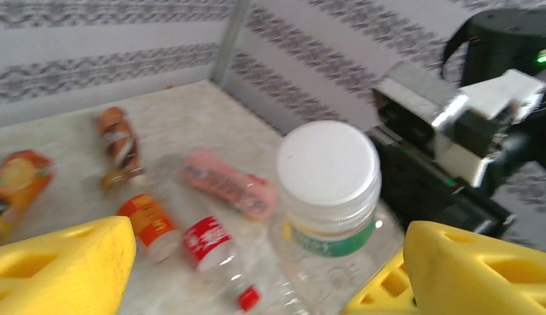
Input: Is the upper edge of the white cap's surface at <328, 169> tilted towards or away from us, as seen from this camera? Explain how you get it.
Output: Normal (right, down, forward): x=-0.14, y=-0.44, z=-0.89
Result: away from us
